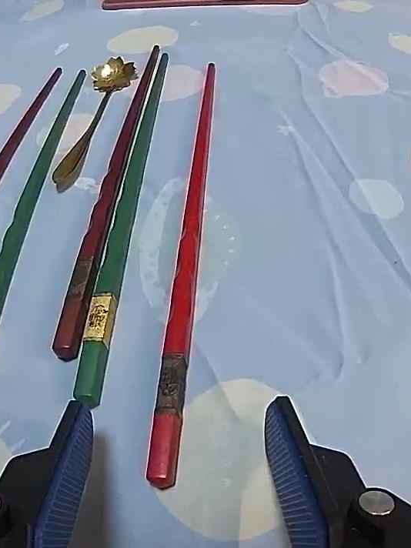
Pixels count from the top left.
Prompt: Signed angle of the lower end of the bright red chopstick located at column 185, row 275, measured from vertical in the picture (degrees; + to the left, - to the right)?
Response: 7

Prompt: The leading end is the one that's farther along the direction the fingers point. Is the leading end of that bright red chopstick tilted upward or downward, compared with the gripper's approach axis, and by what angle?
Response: Upward by 37 deg.

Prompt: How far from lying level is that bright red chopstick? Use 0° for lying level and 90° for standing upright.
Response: 1 deg.

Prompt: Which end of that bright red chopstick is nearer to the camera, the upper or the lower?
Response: The lower end.

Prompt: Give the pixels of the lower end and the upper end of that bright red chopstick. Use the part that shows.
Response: column 159, row 488 and column 211, row 63

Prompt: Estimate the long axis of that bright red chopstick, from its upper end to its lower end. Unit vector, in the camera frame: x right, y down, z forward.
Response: x=-0.07, y=0.76, z=-0.65

